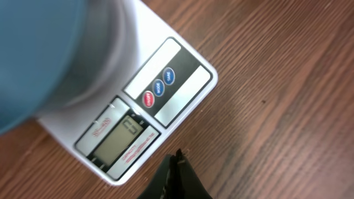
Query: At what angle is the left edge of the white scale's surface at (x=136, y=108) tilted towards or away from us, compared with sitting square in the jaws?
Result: 0°.
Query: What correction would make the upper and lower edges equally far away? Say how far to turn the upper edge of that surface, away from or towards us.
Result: Turn it away from us by 8°.
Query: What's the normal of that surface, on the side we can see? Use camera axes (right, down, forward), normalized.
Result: [0.00, 0.09, -1.00]
